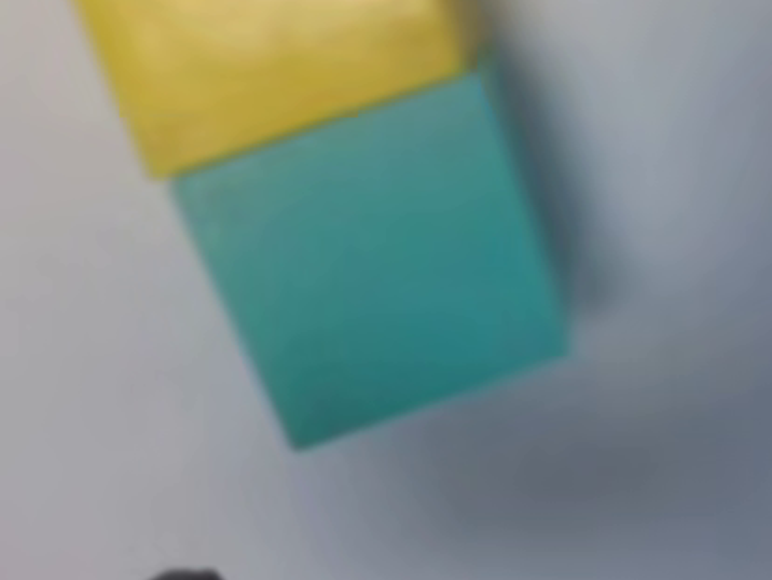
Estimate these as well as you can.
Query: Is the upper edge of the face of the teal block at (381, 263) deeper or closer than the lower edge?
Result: Closer
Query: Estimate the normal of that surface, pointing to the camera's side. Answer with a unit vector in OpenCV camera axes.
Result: x=-0.07, y=0.28, z=-0.96
